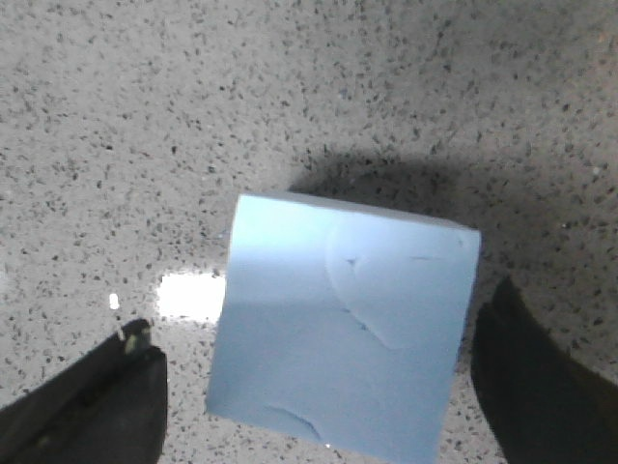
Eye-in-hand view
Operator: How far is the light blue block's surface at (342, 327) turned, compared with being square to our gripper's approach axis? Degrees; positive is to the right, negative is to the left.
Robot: -8
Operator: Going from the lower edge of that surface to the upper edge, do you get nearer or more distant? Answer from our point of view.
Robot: Nearer
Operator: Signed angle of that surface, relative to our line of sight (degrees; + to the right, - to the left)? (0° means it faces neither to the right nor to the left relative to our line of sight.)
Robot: -5
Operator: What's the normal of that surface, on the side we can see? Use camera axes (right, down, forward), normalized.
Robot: x=-0.15, y=0.08, z=-0.99
